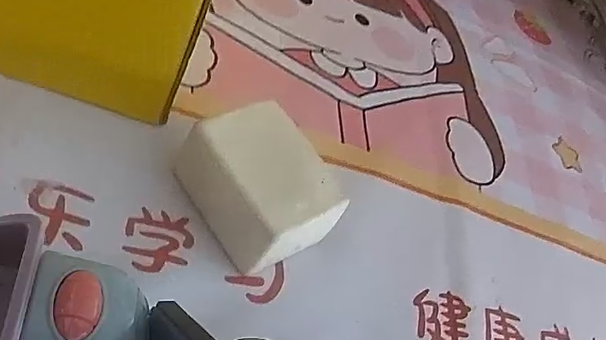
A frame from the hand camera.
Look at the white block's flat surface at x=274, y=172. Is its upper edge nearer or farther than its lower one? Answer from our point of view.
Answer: Farther.
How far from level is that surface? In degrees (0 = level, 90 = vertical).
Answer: 1°.
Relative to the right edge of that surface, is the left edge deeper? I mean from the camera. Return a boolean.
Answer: False
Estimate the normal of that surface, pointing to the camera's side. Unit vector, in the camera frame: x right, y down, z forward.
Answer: [0.41, -0.59, -0.70]
